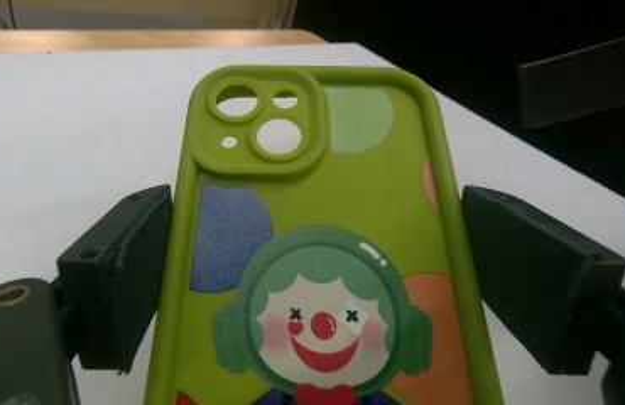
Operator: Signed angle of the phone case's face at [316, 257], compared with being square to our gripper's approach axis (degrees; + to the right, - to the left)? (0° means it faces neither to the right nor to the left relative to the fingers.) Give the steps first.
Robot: Normal (right, down, forward): x=0.09, y=-0.42, z=-0.90
Fingers: x=-0.09, y=-0.30, z=0.95
Result: 0
